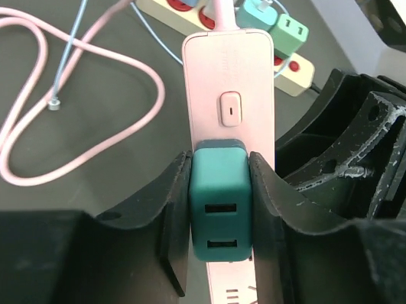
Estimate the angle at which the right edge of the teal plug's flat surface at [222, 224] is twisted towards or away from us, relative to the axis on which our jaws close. 1 degree towards.
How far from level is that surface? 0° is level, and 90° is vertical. 44 degrees.
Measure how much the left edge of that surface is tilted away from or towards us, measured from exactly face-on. 1 degree away.
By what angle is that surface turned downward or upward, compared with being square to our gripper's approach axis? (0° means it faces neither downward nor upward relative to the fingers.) 32 degrees up.
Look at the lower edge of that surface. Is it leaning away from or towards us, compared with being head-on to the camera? Away.
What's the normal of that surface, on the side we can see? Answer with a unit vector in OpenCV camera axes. x=-0.08, y=0.41, z=-0.91
